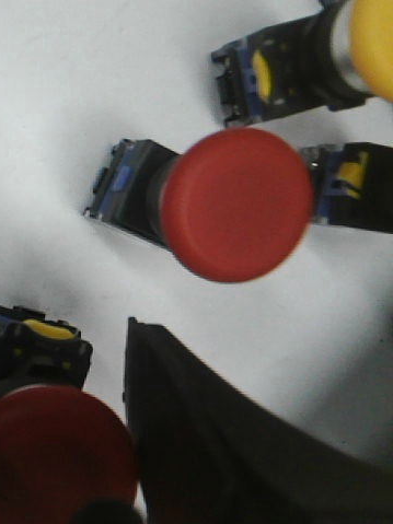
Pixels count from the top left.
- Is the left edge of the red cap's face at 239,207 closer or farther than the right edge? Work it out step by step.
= Normal (right, down, forward): x=0.41, y=0.18, z=-0.89
Result: Closer
